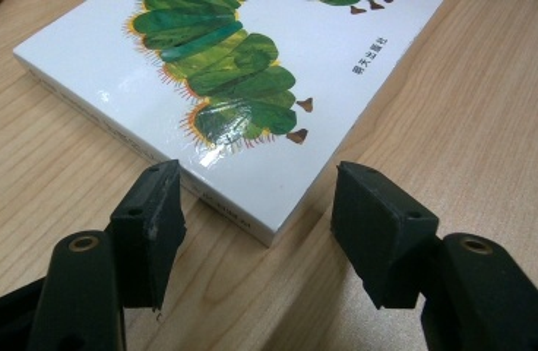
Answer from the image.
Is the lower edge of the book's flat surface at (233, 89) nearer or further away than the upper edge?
nearer
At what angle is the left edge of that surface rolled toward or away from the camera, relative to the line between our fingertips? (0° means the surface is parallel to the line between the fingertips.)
0 degrees
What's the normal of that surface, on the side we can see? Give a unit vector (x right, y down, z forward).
[0.12, -0.46, -0.88]
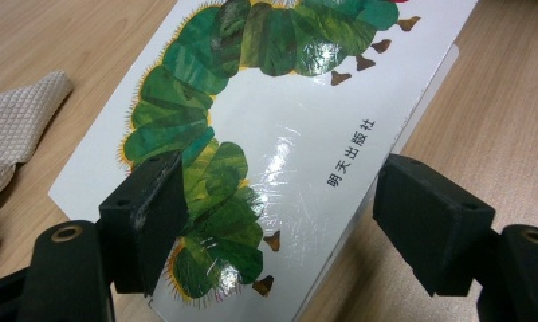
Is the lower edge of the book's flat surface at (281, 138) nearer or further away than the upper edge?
nearer
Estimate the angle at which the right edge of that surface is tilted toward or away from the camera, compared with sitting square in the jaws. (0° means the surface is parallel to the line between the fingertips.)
16 degrees toward the camera
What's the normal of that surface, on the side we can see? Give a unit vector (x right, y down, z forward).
[-0.22, -0.29, -0.93]
